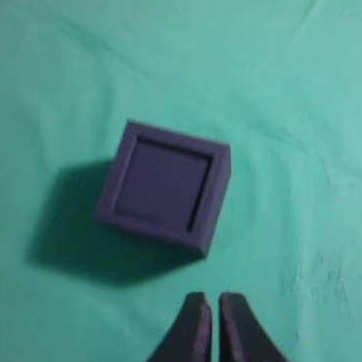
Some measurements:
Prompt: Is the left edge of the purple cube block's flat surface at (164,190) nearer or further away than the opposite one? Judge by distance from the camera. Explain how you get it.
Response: Normal (right, down, forward): [-0.15, -0.28, -0.95]
Result: Further away

